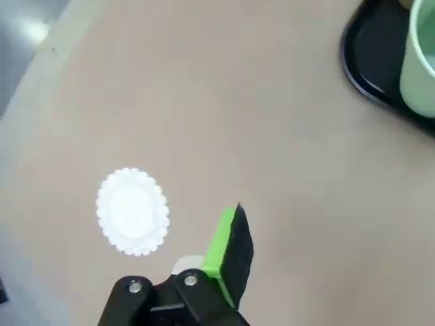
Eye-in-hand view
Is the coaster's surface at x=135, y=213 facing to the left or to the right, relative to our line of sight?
left
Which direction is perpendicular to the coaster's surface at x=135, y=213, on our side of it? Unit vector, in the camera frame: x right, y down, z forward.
(-0.34, -0.03, -0.94)
